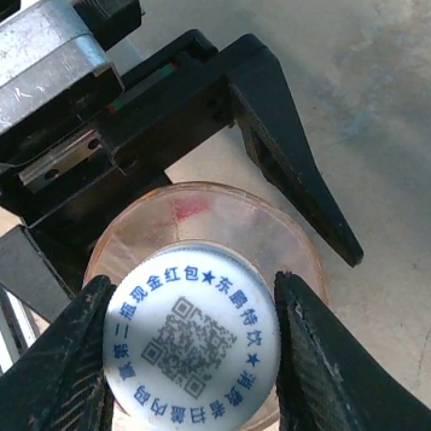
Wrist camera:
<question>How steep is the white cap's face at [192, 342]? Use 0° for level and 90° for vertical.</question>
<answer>19°</answer>
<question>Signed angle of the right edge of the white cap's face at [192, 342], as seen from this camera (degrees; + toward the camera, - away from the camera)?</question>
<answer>7</answer>
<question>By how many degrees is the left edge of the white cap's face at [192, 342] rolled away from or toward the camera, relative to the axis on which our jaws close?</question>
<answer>Away from the camera by 5°</answer>
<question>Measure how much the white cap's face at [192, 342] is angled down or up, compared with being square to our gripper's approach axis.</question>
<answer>Up by 37°</answer>
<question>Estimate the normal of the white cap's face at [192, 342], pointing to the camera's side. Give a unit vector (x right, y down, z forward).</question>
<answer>(-0.06, -0.01, -1.00)</answer>
